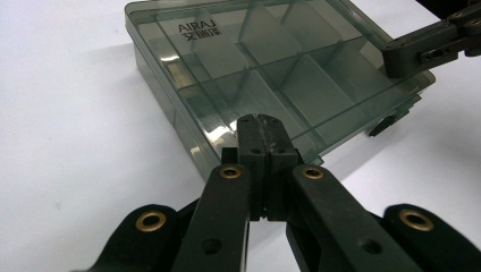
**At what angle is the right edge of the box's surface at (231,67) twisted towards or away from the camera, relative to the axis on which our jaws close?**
17° away

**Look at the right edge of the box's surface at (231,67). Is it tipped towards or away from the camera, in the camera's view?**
Away

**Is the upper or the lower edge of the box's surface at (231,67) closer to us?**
Lower

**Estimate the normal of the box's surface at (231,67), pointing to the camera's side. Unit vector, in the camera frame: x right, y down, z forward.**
x=0.30, y=-0.51, z=-0.80

